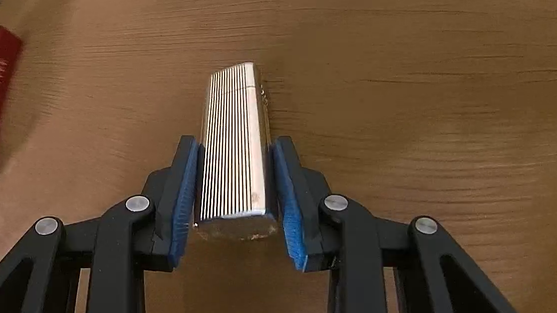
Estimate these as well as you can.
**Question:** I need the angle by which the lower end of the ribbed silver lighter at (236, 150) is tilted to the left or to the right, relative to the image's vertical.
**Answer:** To the left by 1°.

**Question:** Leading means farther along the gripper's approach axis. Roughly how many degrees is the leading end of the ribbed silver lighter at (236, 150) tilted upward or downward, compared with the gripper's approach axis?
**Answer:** Upward by 27°.

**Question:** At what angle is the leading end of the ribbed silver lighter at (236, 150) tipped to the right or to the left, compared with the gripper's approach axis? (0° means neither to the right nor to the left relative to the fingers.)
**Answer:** To the right by 2°.

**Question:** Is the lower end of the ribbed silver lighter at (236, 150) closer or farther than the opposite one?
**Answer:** Closer.

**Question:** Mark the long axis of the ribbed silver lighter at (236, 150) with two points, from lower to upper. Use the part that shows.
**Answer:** (234, 238) and (238, 62)

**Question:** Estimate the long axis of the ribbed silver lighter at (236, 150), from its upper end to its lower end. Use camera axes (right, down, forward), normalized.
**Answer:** [0.06, 0.86, -0.50]

